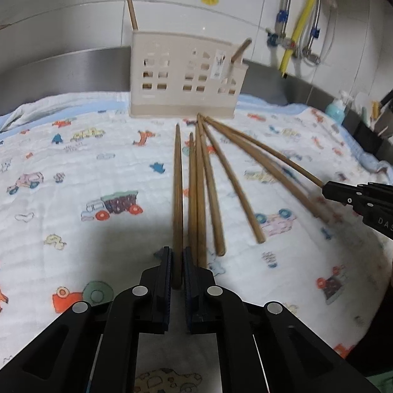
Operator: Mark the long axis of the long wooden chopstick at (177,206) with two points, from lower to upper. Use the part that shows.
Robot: (177,288) and (177,123)
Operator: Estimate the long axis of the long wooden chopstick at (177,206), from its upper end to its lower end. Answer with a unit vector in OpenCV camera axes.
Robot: x=0.07, y=0.72, z=-0.70
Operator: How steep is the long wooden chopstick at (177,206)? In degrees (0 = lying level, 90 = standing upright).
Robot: 2 deg.
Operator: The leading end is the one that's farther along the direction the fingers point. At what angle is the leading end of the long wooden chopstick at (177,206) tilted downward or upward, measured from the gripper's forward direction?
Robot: Up by 32 deg.
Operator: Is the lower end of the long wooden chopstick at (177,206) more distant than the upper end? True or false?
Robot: False.
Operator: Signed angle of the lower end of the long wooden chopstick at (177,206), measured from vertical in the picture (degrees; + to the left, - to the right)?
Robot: 0
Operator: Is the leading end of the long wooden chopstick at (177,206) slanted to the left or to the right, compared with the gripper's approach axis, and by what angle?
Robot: 0 deg.
